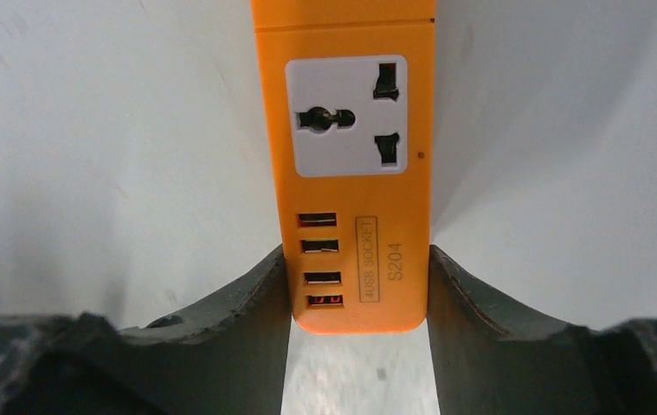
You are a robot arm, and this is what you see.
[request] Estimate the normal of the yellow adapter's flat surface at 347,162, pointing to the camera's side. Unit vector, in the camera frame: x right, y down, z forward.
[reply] (-0.10, 0.38, -0.92)
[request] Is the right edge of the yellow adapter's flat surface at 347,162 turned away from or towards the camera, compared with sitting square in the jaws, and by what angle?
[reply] towards by 1 degree
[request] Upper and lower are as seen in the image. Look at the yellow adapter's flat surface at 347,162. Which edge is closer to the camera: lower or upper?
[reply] upper
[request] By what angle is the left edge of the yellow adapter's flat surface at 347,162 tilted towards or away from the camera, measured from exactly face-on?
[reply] away by 3 degrees
